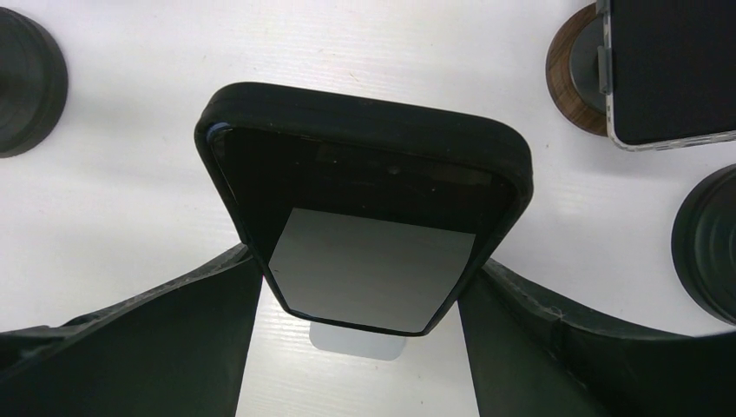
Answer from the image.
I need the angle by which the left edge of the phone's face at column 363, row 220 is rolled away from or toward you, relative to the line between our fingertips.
Away from me by 9 degrees

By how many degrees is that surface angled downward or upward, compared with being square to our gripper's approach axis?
Downward by 7 degrees

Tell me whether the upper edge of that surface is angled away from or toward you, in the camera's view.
Toward me

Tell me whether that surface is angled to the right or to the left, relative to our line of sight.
To the left

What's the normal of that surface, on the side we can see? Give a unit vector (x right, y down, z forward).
x=-0.15, y=0.83, z=-0.54

